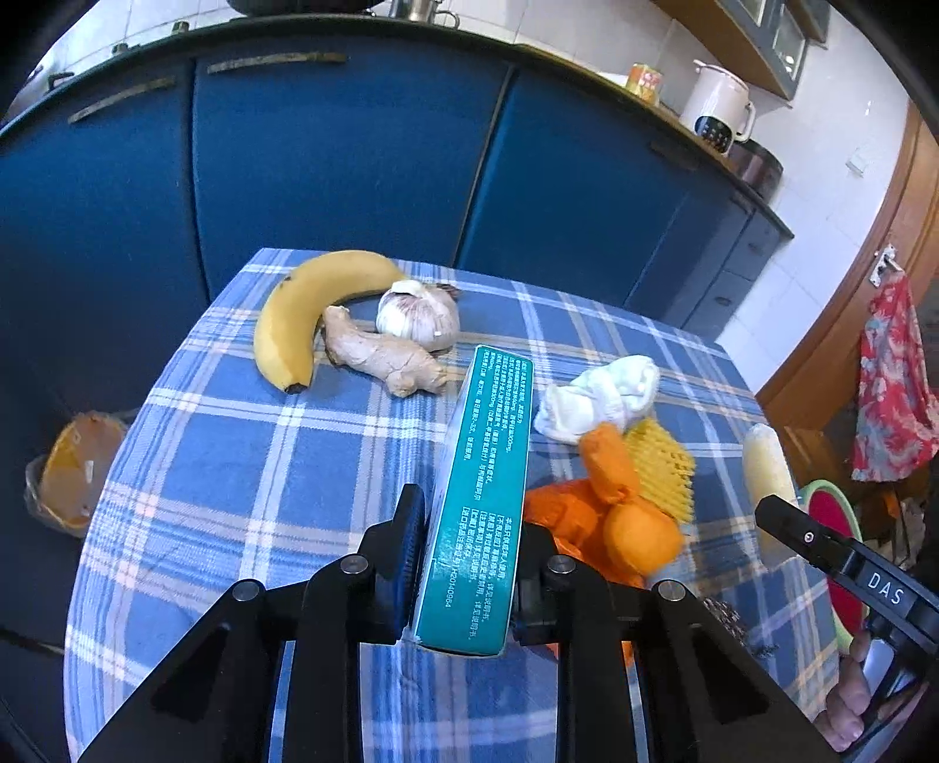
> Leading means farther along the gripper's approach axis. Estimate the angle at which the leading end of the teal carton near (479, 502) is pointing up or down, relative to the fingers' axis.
Up by 34 degrees.
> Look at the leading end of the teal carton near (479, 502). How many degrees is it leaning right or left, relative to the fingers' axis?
Right by 11 degrees.
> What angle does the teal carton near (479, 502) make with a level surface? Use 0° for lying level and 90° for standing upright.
2 degrees.
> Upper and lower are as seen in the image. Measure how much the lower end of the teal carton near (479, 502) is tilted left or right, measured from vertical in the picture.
Left by 8 degrees.
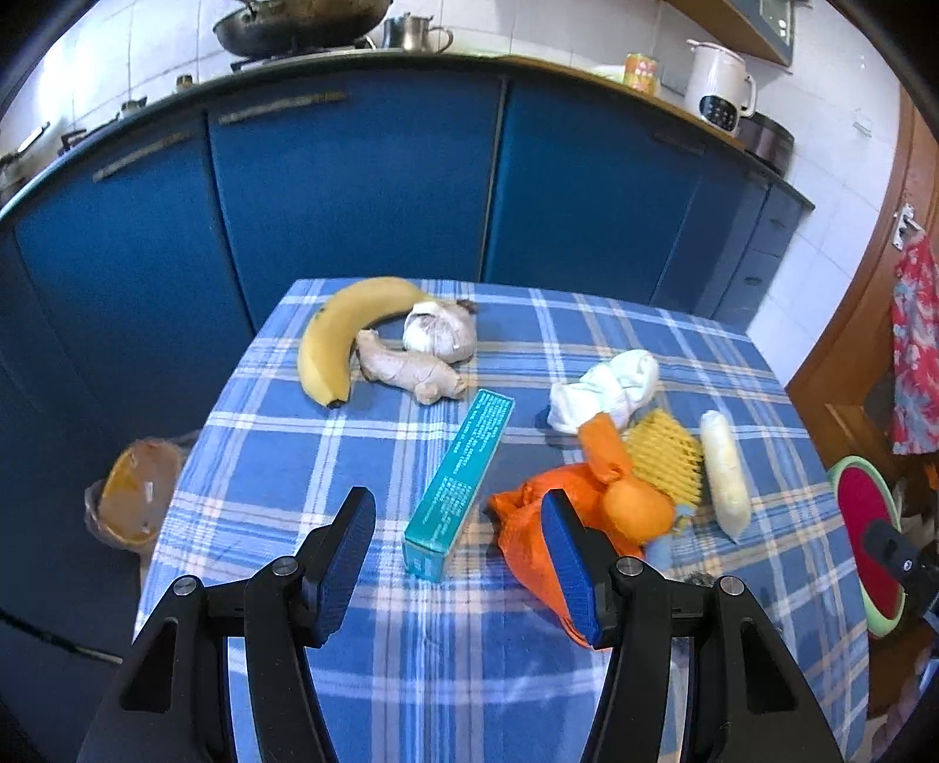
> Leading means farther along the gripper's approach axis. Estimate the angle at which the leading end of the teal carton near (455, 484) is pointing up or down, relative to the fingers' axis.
Up by 32 degrees.
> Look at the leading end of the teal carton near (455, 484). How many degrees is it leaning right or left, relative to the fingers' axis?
Right by 25 degrees.
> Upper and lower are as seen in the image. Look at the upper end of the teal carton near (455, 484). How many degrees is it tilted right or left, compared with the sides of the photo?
Right by 25 degrees.
